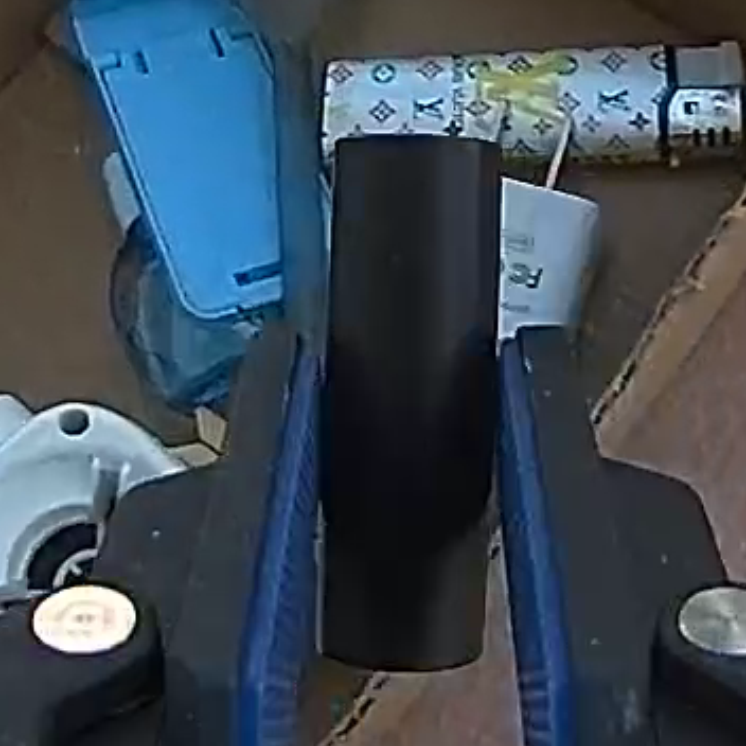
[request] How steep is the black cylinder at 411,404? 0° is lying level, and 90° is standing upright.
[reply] 12 deg
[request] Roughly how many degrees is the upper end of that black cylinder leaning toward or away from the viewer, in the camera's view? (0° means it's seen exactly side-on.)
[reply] 3 deg toward
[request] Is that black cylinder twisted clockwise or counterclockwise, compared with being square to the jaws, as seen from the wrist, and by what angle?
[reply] 6 deg CW
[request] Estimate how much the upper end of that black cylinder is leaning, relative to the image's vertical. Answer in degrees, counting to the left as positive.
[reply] -5
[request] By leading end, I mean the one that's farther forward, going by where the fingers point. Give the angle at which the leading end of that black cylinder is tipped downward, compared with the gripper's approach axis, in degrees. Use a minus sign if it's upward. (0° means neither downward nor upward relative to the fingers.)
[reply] -61
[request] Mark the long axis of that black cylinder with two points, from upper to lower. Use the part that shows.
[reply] 436,134 and 386,672
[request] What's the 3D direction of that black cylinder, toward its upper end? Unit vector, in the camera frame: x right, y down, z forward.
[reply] [0.09, -1.00, -0.02]
